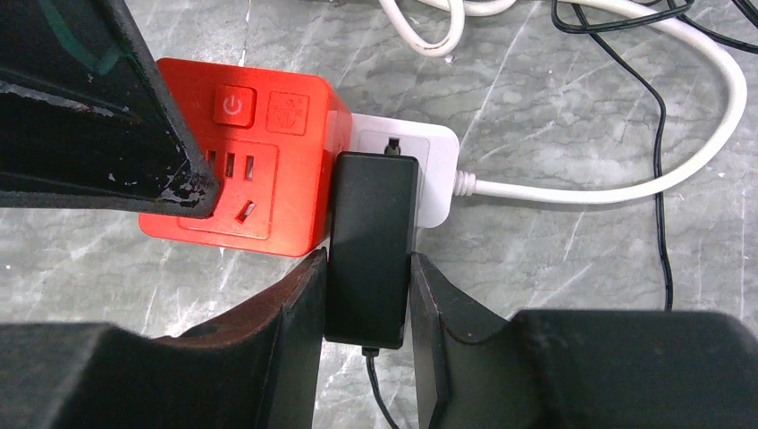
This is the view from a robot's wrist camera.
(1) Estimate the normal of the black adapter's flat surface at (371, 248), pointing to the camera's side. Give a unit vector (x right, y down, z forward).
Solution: x=-0.08, y=0.04, z=-1.00
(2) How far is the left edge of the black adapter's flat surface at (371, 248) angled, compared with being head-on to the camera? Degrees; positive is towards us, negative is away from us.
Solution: -6
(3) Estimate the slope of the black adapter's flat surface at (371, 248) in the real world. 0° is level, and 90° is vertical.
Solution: 3 degrees
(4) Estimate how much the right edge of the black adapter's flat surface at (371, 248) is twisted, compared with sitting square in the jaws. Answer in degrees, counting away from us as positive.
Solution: -3
